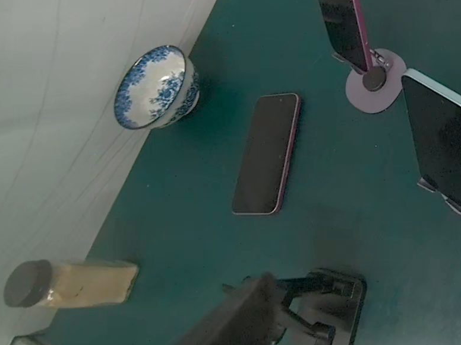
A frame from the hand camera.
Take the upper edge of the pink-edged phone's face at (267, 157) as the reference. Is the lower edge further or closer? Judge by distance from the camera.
Closer
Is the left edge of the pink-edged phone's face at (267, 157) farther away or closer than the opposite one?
Farther away
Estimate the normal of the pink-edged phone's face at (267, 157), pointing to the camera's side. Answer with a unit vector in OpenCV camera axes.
[-0.71, -0.25, -0.66]
